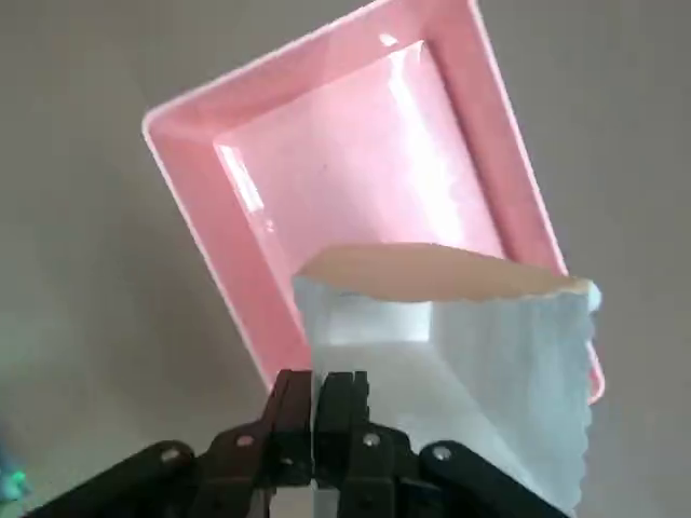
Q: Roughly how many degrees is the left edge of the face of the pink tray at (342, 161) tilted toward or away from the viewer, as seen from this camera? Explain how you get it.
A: Normal (right, down, forward): (-0.07, 0.19, -0.98)
Result: away from the viewer by 4 degrees
